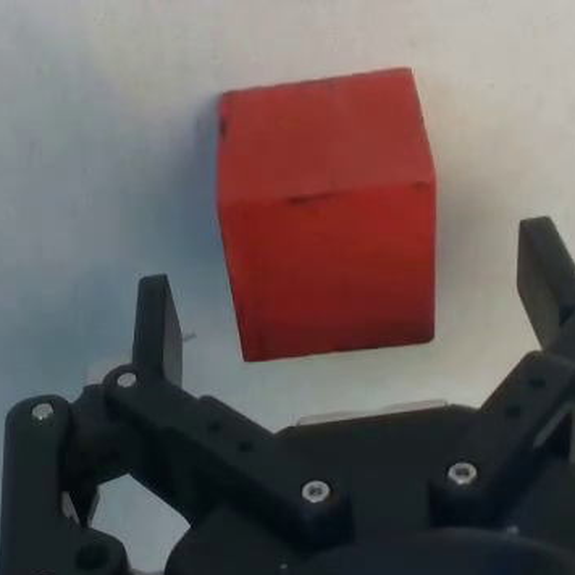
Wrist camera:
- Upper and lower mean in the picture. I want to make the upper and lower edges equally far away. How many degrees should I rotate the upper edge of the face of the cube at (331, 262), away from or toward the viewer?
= turn it away from the viewer by 36°
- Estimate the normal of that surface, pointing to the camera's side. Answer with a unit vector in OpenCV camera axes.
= (0.03, 0.61, -0.79)
